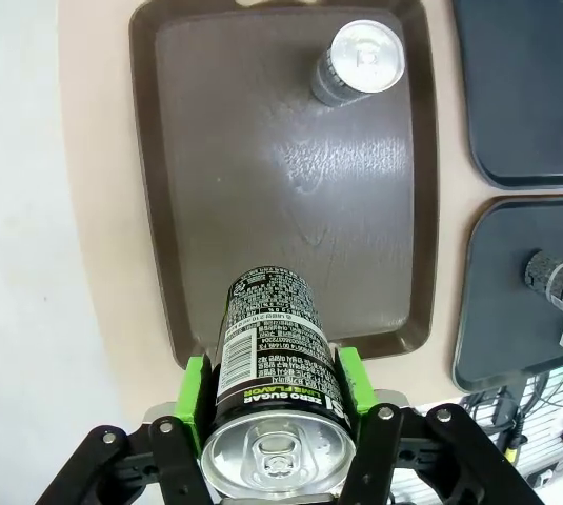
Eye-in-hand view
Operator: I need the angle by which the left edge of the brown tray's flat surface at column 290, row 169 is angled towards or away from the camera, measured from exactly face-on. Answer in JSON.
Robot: {"direction": "towards", "degrees": 6}
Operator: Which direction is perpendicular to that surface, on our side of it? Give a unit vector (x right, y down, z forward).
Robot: (0.07, 0.29, -0.95)
